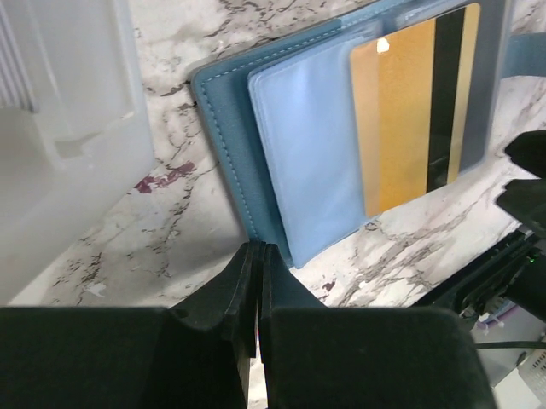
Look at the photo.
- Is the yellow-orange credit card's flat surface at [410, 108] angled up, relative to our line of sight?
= Nope.
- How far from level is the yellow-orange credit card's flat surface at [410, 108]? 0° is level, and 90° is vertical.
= 11°.
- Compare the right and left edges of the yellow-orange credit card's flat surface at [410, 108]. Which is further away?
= Right.
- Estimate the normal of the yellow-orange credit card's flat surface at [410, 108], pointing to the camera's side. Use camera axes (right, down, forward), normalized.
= [0.33, 0.54, -0.77]
